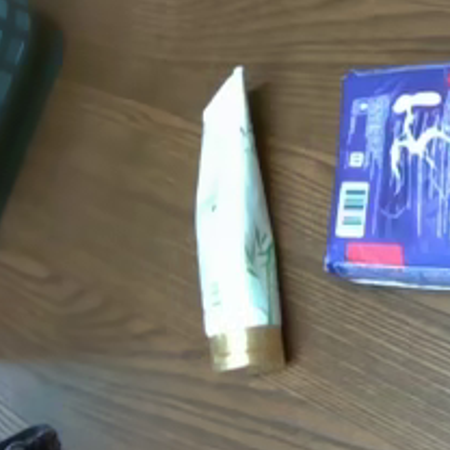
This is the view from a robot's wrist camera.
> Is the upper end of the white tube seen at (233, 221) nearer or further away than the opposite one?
Further away
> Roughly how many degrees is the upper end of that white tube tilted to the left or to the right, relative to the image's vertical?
5° left
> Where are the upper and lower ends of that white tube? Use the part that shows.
(219, 68) and (248, 373)
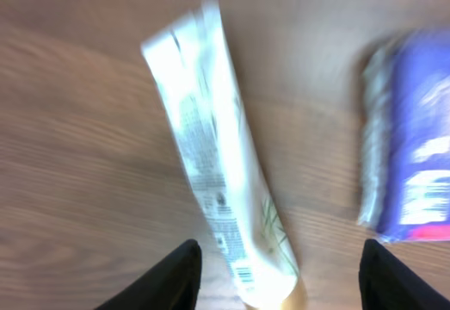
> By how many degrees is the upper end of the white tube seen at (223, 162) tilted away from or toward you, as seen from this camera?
7° toward
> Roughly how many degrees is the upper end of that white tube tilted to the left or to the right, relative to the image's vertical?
20° left
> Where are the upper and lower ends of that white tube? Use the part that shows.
(168, 13) and (276, 304)
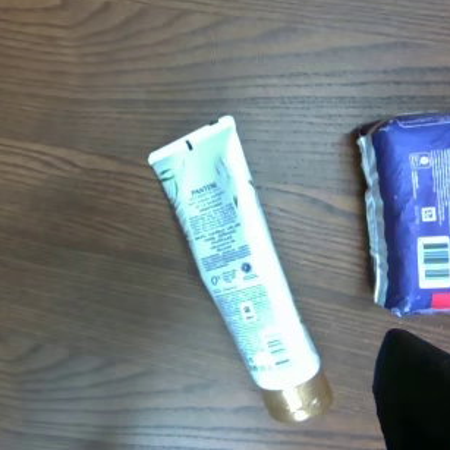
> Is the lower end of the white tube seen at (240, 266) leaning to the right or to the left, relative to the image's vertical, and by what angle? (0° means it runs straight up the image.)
22° right
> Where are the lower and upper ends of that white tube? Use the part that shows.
(303, 419) and (185, 133)
